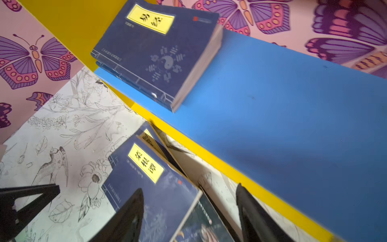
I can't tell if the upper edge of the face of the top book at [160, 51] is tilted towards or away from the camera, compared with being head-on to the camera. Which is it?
away
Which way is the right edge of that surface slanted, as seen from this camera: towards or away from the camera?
towards
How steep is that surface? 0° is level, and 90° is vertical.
14 deg
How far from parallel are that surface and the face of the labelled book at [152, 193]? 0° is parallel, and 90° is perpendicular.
13 deg
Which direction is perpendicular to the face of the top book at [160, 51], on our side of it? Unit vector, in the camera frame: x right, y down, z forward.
x=-0.23, y=-0.17, z=-0.96
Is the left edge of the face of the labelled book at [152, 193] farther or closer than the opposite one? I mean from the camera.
farther
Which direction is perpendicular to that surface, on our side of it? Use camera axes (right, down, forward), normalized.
x=-0.26, y=-0.38, z=-0.89
